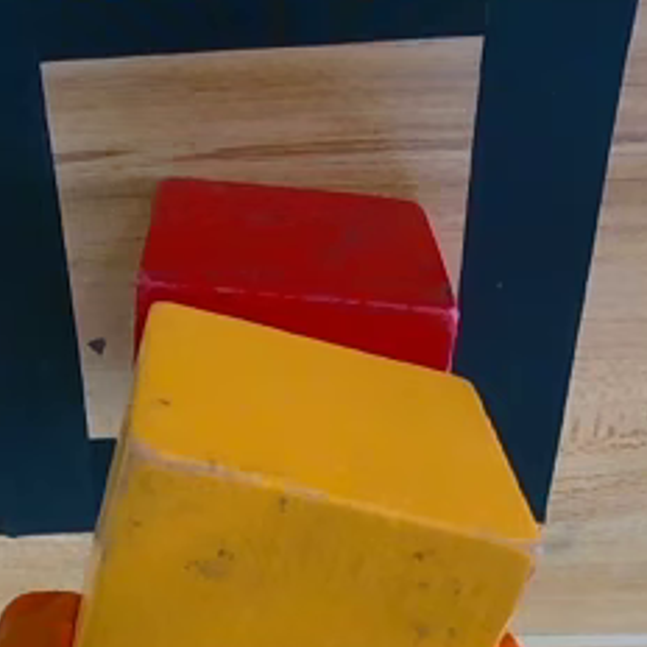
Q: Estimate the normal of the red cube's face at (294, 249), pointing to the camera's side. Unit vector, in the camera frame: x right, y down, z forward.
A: [0.12, -0.90, -0.42]
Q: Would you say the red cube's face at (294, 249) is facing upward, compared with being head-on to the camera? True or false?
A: true
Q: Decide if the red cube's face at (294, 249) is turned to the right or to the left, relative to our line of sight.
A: to the right
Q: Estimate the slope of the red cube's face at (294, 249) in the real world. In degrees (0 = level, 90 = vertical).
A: 89 degrees
